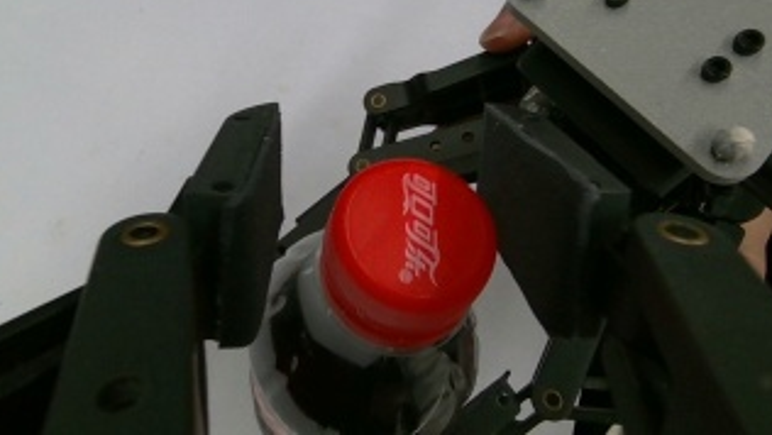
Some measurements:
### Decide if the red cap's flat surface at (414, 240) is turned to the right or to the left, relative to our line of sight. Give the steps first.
Normal (right, down, forward): (0.23, -0.44, -0.87)
Result: Right

